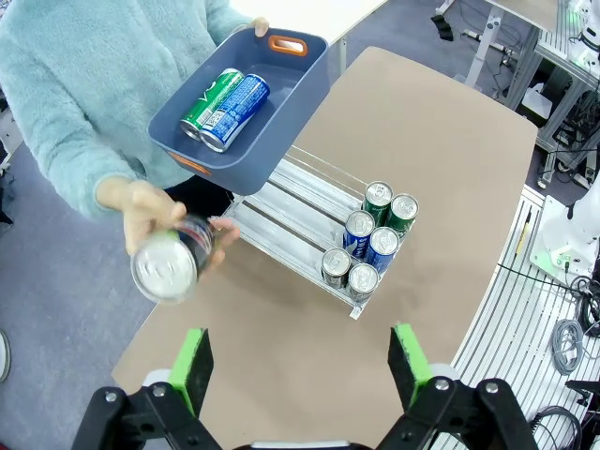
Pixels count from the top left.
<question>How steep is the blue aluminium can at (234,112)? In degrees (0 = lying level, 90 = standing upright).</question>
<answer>2 deg</answer>
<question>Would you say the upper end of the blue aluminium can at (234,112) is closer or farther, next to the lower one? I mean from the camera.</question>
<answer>Farther</answer>
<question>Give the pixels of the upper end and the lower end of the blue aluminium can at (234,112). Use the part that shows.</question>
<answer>(263,80) and (207,146)</answer>
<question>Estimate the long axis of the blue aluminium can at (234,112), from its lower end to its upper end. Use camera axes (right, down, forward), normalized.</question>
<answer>x=0.52, y=-0.81, z=0.26</answer>
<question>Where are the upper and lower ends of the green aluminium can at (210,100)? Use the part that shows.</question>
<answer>(237,69) and (184,132)</answer>
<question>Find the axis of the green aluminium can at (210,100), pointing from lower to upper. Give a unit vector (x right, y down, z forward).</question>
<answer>x=0.50, y=-0.83, z=0.23</answer>
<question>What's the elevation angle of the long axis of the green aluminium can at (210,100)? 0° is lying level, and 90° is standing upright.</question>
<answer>4 deg</answer>
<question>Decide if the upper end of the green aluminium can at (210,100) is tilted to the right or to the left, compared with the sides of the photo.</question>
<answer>Right</answer>
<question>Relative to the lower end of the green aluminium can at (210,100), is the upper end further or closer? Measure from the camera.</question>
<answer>Further</answer>
